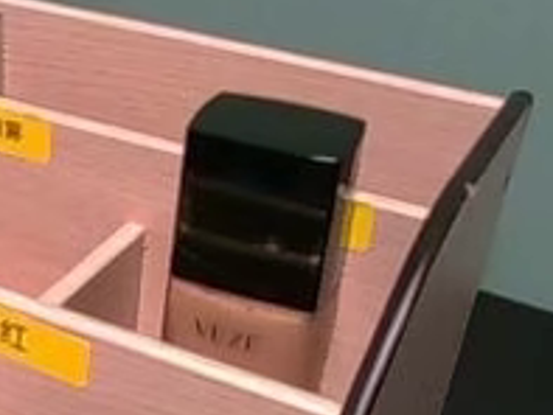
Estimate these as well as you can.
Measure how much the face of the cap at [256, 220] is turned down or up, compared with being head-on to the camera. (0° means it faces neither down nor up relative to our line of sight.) Down by 23 degrees.
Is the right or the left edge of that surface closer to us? Right.
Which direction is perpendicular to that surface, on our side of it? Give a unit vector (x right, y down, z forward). (-0.24, 0.37, -0.90)
